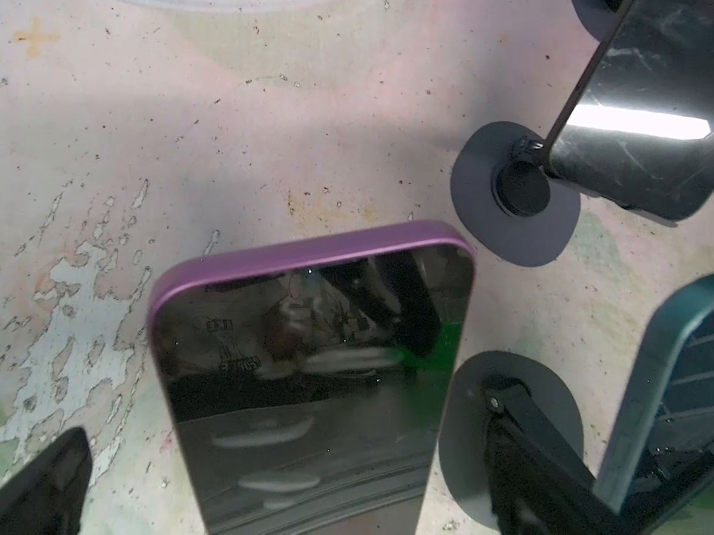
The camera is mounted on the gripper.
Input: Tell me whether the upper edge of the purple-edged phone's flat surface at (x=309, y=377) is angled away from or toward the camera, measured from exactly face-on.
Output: Toward.
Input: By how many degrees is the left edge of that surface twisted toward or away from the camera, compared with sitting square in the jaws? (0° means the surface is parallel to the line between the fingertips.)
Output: Toward by 10°.
